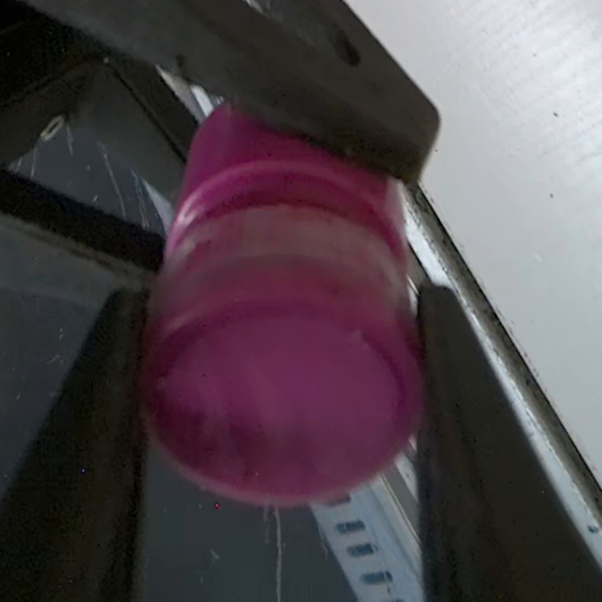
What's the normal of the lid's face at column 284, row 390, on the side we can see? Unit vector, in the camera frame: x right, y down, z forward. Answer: (0.00, 0.61, -0.79)
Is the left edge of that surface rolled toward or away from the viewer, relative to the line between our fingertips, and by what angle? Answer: 2 degrees away.
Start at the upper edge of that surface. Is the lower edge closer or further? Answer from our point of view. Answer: Further.
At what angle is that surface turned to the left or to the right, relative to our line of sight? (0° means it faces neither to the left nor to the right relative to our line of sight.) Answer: 2 degrees left.
